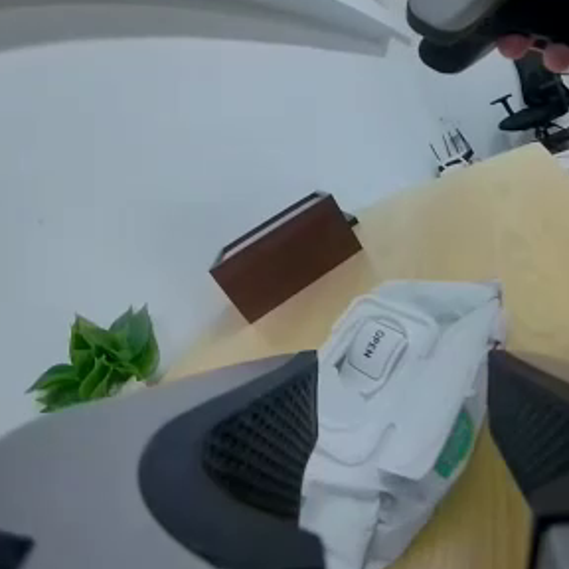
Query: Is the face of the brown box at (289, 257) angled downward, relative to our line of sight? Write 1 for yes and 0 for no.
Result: 1
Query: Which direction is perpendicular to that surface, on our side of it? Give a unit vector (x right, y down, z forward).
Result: (0.06, 0.30, -0.95)
